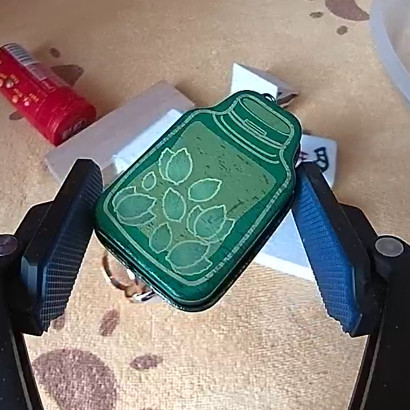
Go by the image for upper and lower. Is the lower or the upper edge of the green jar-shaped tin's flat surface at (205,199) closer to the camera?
The lower edge

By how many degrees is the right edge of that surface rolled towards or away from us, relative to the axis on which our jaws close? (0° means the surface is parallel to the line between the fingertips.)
0 deg

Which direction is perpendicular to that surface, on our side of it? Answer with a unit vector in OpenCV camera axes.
(0.04, -0.32, -0.95)

